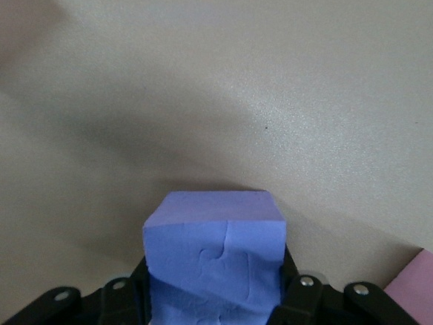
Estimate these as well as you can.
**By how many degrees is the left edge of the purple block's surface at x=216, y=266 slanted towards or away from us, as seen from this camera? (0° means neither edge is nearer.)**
0 degrees

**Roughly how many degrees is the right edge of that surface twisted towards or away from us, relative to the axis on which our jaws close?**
away from us by 4 degrees

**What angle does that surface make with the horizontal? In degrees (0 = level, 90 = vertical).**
4 degrees

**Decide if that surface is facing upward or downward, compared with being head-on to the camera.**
downward

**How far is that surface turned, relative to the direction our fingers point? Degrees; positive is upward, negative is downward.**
-1

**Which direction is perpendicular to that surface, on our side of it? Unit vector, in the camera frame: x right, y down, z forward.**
[0.00, 0.18, -0.98]

